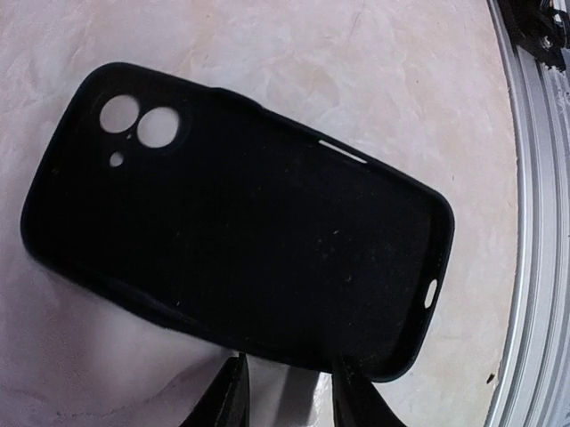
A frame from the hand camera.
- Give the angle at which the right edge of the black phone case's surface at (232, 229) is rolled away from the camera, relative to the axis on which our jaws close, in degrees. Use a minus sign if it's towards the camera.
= 13
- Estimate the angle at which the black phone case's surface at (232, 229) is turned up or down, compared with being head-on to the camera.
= 6 degrees up
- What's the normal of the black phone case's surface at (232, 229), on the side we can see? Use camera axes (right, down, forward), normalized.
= x=0.21, y=-0.15, z=-0.97
